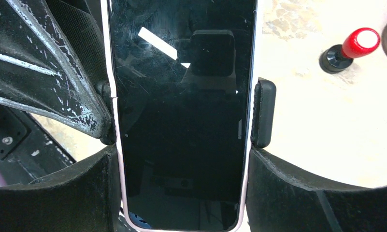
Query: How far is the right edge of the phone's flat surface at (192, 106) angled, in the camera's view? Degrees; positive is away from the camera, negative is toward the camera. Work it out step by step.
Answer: Normal (right, down, forward): (-0.03, 0.23, -0.97)
Result: -2
